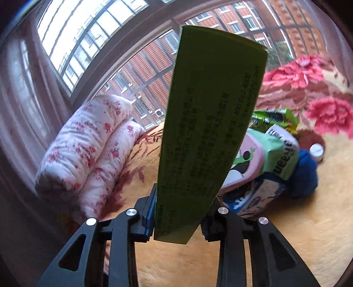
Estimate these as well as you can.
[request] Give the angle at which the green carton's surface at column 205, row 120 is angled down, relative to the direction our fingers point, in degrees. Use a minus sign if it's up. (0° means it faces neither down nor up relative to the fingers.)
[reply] 16
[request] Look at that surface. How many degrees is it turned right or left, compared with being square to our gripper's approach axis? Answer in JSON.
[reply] {"direction": "left", "degrees": 3}
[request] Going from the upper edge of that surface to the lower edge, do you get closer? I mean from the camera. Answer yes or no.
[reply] no
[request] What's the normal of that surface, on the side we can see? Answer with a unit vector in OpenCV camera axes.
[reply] x=-0.06, y=0.44, z=-0.89
